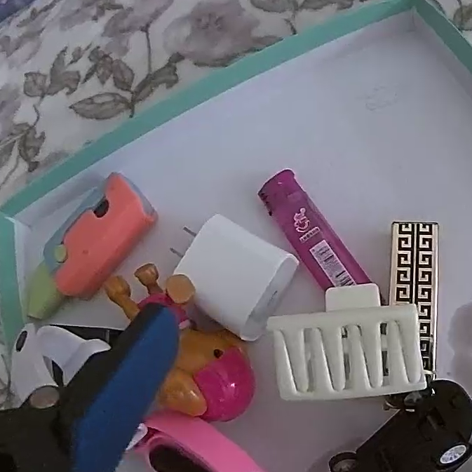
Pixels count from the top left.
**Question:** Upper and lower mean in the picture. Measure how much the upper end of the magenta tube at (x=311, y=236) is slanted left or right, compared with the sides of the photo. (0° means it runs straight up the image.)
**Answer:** 35 deg left

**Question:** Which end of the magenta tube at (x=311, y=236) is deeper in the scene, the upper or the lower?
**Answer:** upper

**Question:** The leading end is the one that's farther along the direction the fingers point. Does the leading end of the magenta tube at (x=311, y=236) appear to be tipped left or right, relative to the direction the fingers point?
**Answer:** left

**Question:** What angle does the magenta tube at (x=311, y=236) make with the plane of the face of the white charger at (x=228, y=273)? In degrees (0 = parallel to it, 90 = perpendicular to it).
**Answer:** 2 deg

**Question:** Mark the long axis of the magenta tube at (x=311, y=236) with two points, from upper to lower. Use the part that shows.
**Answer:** (x=271, y=178) and (x=351, y=294)

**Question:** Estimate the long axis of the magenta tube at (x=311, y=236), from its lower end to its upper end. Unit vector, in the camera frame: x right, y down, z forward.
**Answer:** x=-0.46, y=-0.78, z=0.43

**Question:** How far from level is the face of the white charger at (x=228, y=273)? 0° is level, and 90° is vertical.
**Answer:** 2 deg

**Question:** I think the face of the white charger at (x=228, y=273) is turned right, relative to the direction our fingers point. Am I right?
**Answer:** no

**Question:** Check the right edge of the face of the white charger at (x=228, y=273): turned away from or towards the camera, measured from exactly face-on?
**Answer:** towards

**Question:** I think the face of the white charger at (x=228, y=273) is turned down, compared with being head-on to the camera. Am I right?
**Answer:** no

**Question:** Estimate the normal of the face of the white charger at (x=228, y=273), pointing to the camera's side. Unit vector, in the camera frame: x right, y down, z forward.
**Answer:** x=-0.34, y=-0.33, z=-0.88

